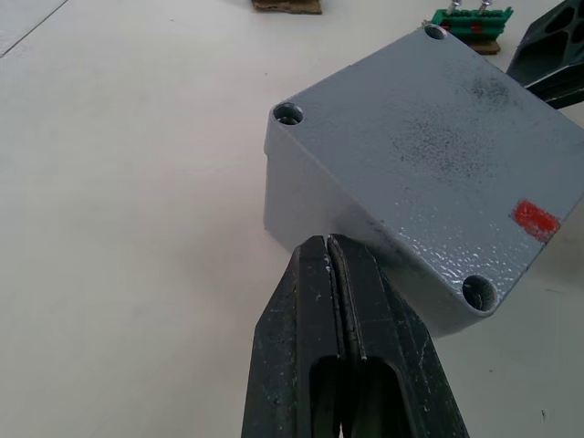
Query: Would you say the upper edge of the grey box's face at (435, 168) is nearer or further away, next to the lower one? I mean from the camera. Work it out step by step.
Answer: Normal (right, down, forward): [0.14, -0.48, -0.87]
Result: further away
